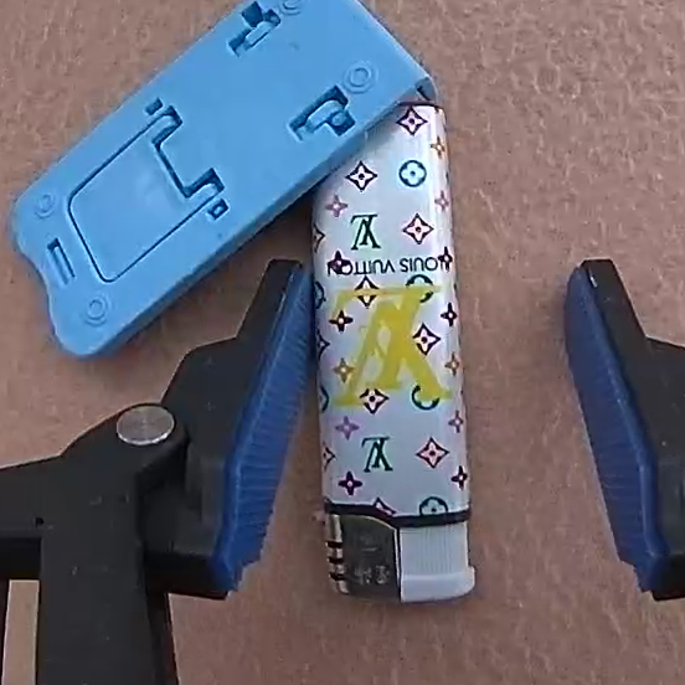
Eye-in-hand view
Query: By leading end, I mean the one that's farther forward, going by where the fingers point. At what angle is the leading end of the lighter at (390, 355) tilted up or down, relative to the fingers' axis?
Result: 55° up
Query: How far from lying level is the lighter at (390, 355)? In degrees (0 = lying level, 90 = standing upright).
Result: 0°
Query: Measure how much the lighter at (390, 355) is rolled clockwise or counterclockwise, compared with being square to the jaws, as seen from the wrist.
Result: 2° counterclockwise
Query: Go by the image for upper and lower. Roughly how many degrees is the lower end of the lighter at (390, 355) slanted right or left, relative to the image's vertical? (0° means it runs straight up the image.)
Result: 2° right
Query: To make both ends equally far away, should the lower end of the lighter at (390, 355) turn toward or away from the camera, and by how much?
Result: 0°
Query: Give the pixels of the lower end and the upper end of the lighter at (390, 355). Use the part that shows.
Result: (399, 604) and (385, 103)
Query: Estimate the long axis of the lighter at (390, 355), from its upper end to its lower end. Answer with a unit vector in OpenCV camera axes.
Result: x=0.01, y=1.00, z=-0.01
